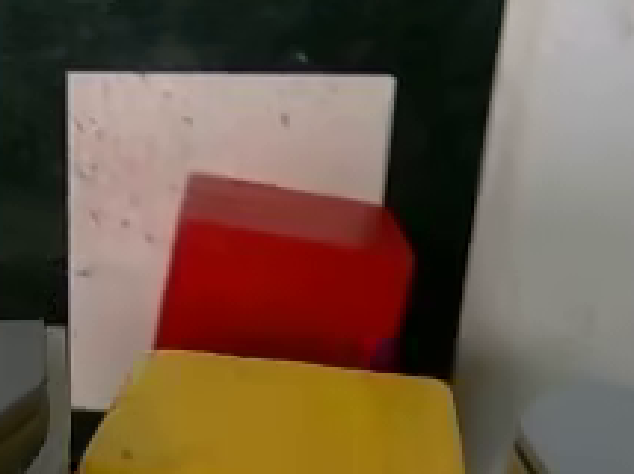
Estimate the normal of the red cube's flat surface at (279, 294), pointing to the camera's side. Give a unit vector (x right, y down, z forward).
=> x=0.07, y=0.22, z=-0.97
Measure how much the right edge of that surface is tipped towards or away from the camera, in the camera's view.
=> 3 deg away
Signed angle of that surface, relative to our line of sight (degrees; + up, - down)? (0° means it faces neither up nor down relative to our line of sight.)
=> -15
